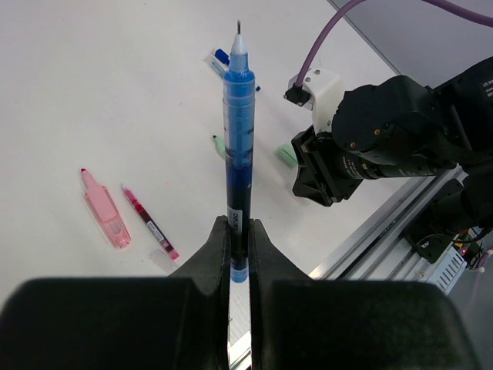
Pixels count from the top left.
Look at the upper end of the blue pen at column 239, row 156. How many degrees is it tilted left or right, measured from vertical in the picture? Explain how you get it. Ends: upper column 240, row 21; lower column 238, row 282
Result: 0 deg
